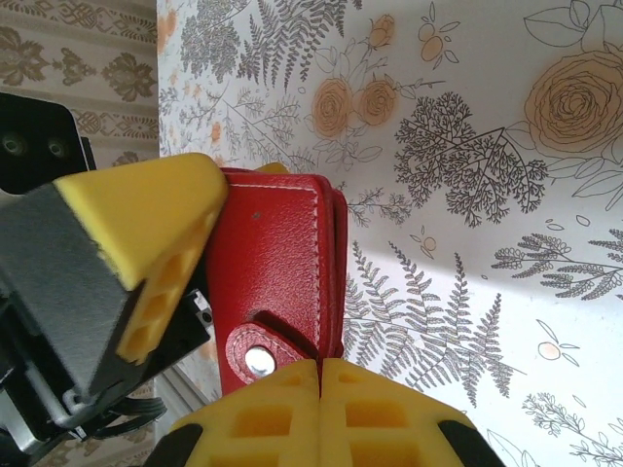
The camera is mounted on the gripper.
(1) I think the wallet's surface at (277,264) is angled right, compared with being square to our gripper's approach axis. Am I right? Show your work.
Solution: Normal (right, down, forward): (-0.60, 0.19, -0.78)
Fingers: (0.00, -0.42, 0.91)
Result: No.
